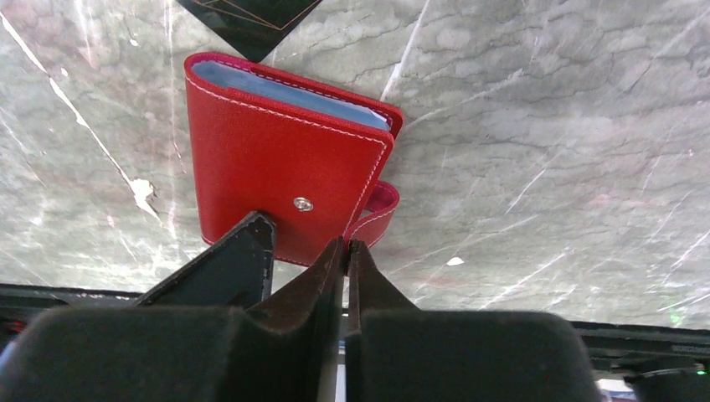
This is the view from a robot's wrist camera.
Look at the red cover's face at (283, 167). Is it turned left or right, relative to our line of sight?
Left
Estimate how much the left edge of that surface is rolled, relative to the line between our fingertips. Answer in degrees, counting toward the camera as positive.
-6
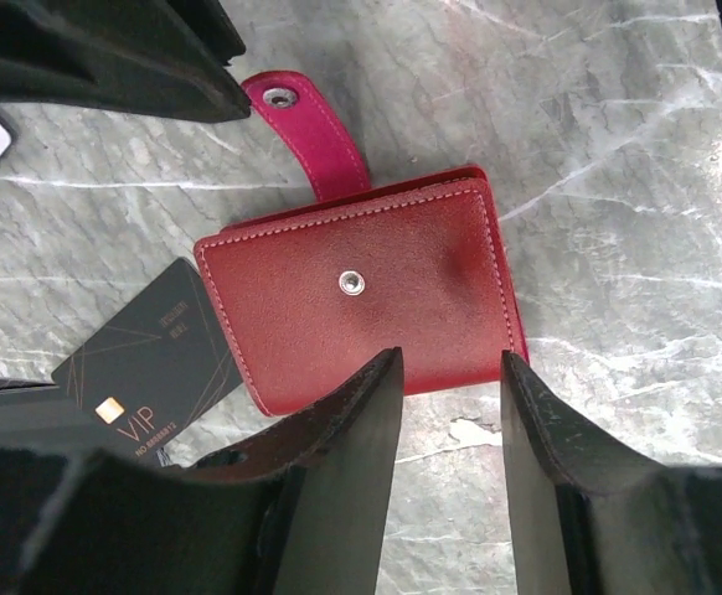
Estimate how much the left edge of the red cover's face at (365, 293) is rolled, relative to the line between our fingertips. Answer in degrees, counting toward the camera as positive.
-4
